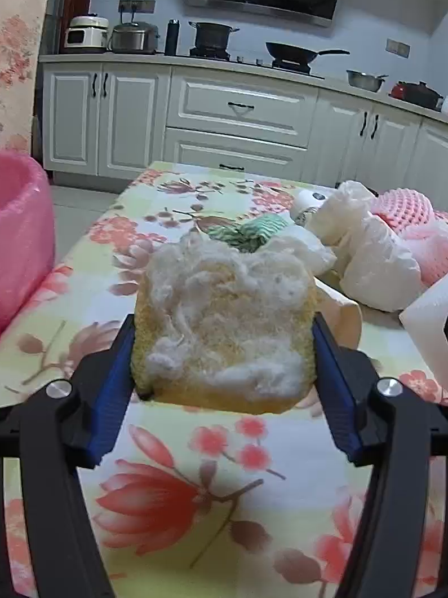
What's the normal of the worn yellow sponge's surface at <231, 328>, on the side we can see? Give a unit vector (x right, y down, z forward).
[0.05, -0.40, -0.92]
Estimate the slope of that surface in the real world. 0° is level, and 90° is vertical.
28 deg
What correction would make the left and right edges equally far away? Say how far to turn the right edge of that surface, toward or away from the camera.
turn it 4 deg toward the camera
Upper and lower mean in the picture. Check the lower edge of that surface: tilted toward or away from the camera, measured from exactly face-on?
toward the camera
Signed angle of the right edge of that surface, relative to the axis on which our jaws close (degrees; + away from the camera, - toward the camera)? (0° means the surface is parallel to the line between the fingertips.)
2
